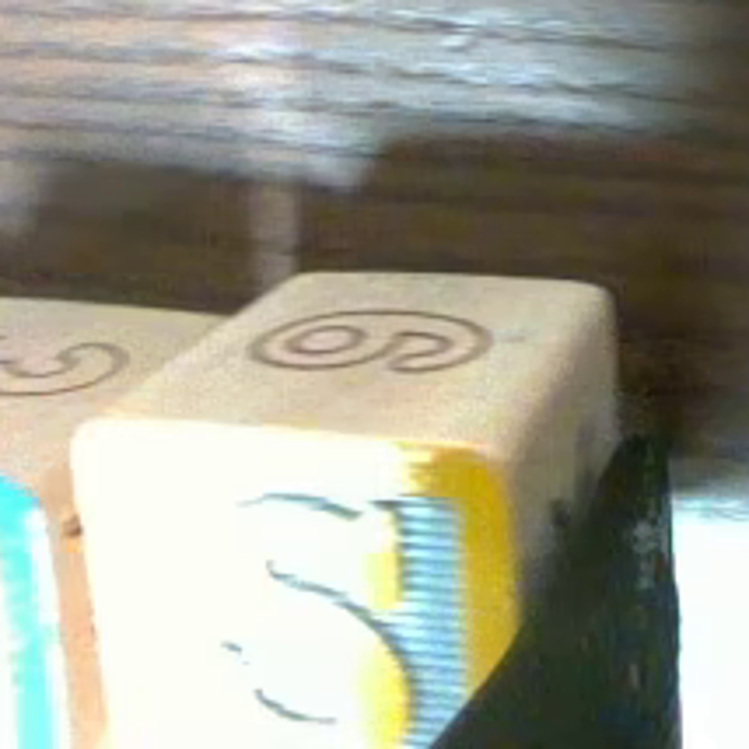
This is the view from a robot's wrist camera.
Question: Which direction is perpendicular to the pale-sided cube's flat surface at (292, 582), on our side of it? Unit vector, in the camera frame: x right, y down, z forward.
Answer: (-0.35, 0.38, -0.86)

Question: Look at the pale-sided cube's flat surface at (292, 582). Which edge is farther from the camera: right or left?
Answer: Left.

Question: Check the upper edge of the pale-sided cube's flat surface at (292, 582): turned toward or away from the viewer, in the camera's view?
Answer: Toward.

